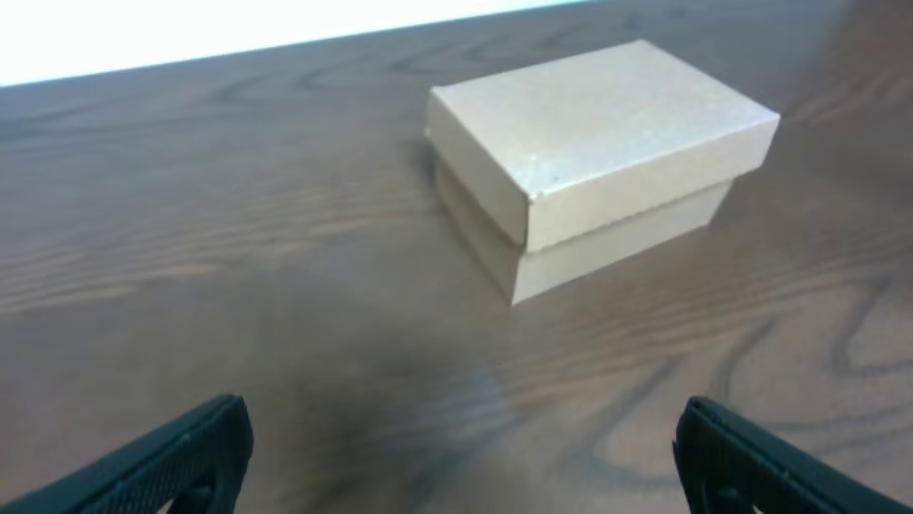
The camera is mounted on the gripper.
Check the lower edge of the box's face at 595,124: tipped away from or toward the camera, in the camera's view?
Toward.
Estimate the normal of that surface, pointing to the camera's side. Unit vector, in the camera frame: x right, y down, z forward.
(0.00, -0.67, -0.75)
